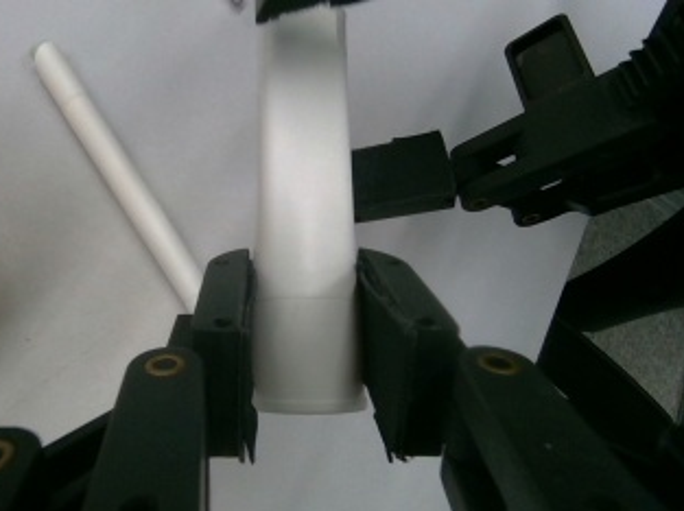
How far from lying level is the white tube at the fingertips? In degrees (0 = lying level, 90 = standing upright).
6°
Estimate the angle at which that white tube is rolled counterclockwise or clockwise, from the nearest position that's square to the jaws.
1° clockwise
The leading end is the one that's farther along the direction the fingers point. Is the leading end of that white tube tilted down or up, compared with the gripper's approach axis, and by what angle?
63° up
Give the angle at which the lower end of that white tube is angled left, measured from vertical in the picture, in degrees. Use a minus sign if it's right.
0
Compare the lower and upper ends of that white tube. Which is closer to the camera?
Lower
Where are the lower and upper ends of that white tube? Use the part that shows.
(304, 412) and (303, 10)
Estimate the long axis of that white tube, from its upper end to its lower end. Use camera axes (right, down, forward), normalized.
x=0.02, y=0.98, z=-0.18
